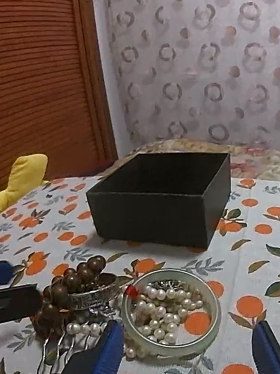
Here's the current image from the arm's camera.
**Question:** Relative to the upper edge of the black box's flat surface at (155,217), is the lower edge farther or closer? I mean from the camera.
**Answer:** Farther

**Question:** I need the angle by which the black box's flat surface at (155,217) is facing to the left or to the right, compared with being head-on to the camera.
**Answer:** Left by 27 degrees

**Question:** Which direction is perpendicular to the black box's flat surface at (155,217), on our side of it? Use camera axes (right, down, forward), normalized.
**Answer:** x=-0.43, y=0.42, z=-0.80

